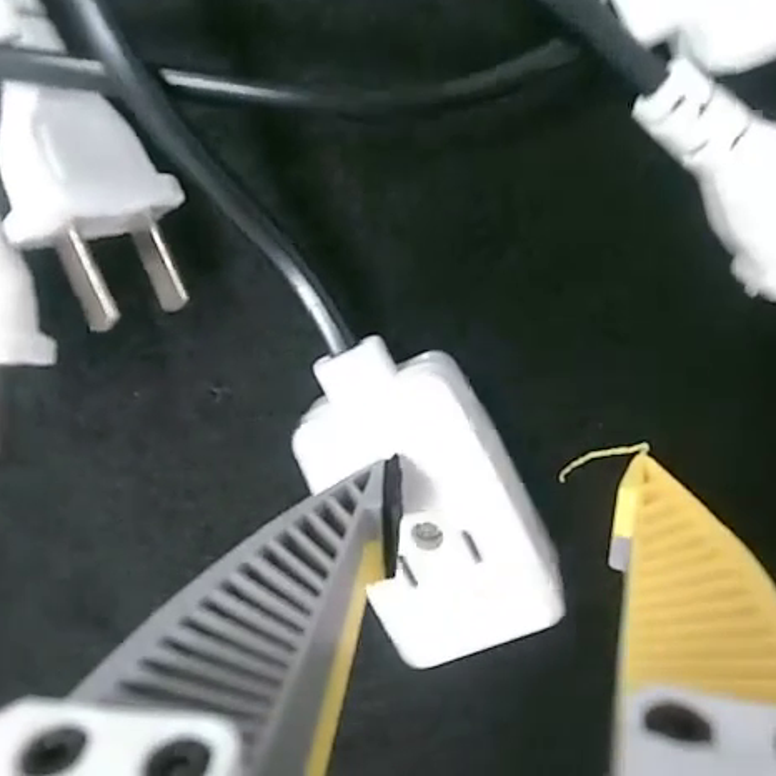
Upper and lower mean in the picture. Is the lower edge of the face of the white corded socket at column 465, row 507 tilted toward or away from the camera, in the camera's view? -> away
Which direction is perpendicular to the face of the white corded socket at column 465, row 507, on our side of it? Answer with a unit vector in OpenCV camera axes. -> (-0.10, 0.44, -0.89)
